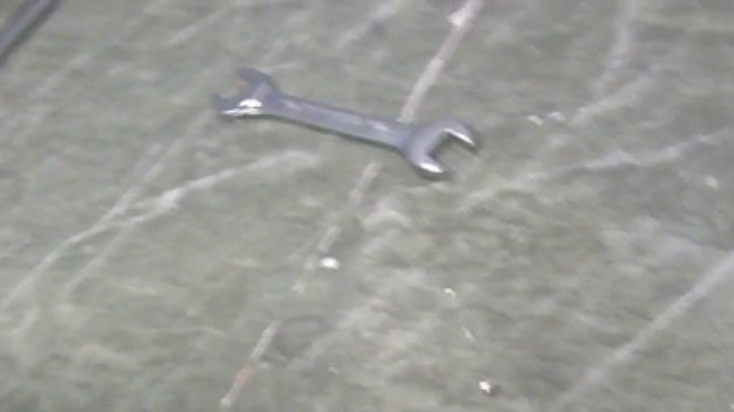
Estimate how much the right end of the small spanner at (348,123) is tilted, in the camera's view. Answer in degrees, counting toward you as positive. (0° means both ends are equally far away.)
41
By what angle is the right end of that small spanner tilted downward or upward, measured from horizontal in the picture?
downward by 16°
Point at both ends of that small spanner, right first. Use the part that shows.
(475,160) and (216,86)
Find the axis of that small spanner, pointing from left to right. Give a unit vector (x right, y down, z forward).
(0.76, 0.25, -0.61)
